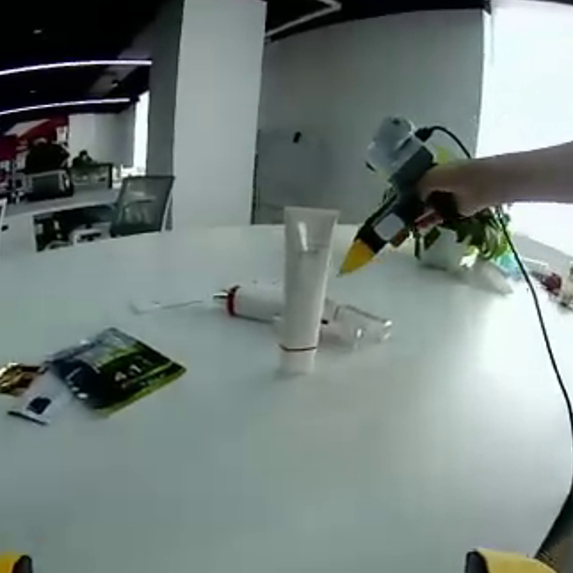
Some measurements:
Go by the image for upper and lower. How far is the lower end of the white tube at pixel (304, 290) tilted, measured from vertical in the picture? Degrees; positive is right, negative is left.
-4
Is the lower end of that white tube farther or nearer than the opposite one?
farther
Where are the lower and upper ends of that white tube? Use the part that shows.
(297, 373) and (308, 208)
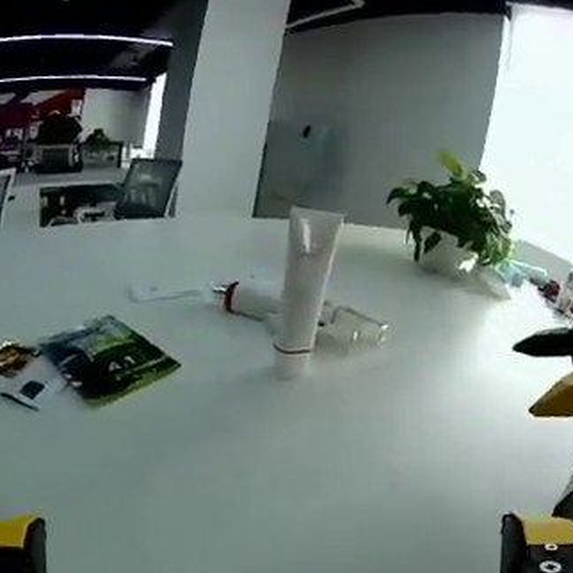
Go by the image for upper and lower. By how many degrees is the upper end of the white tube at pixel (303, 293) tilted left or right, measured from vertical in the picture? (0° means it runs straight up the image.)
10° right
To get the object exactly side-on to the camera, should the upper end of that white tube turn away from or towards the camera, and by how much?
turn it 20° away from the camera
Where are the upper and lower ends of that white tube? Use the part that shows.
(318, 210) and (287, 377)
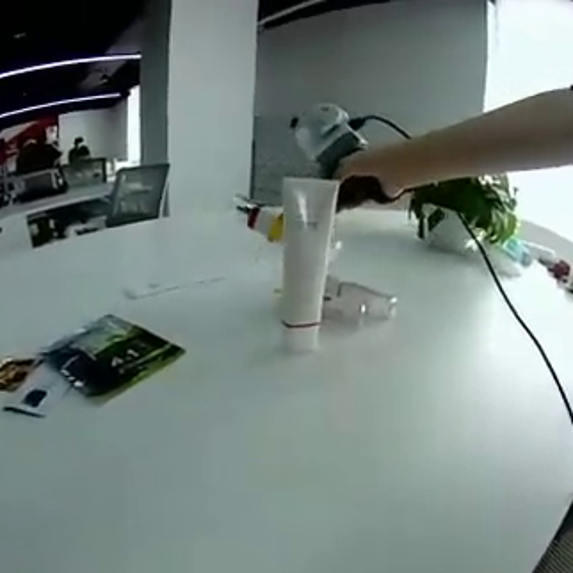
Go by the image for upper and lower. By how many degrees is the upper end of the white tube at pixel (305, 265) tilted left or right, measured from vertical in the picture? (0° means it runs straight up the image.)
4° right
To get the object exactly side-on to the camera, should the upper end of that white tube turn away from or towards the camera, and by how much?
turn it 17° away from the camera
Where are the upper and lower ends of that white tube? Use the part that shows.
(310, 178) and (297, 352)
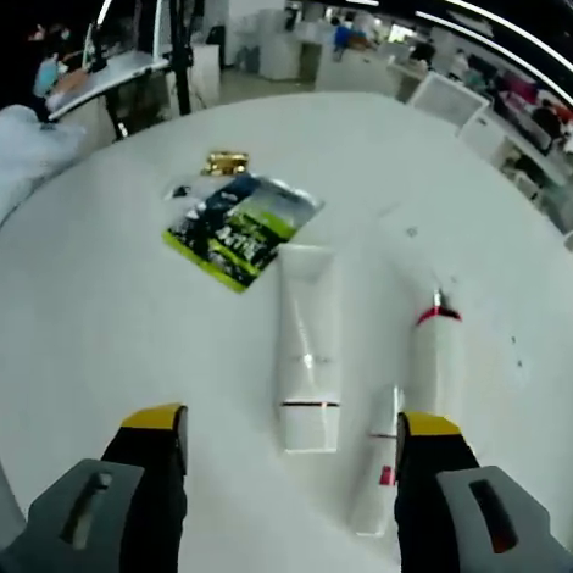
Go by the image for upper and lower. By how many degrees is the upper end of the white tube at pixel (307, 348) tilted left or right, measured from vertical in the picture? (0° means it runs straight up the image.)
1° left
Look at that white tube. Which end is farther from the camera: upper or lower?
the upper end
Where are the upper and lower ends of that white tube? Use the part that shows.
(303, 243) and (308, 452)
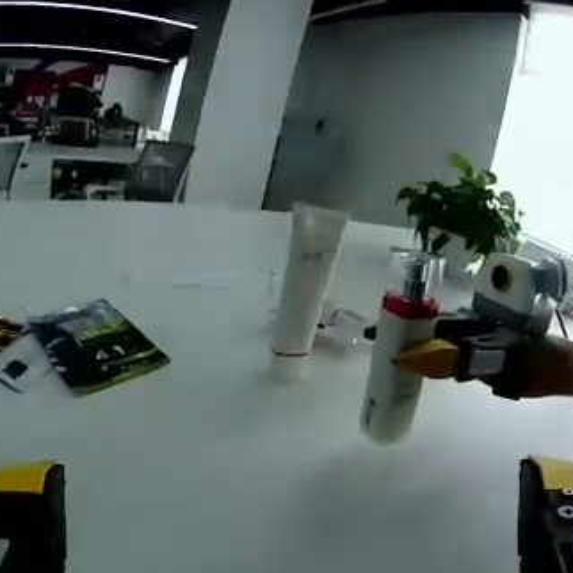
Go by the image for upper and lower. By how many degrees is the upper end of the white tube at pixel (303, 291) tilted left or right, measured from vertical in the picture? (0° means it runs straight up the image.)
13° right
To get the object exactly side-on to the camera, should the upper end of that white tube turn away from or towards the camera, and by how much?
turn it 20° away from the camera
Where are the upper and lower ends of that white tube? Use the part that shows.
(323, 207) and (283, 375)
